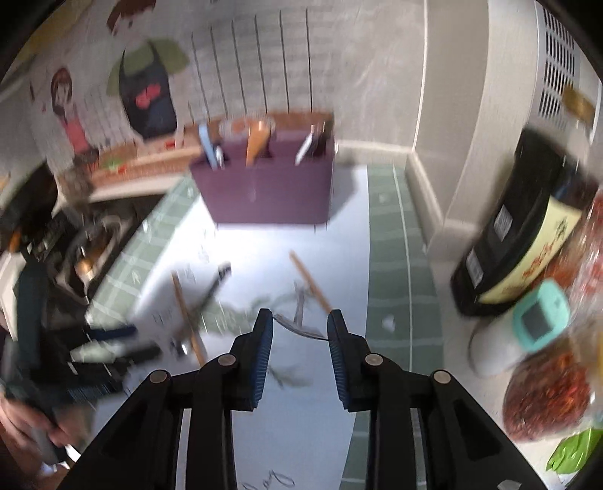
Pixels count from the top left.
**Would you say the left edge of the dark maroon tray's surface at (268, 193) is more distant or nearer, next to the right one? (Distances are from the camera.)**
more distant

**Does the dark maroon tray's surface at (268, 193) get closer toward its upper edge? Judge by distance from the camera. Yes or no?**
yes

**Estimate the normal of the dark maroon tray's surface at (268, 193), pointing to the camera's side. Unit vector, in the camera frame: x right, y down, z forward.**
x=-0.10, y=0.76, z=-0.64

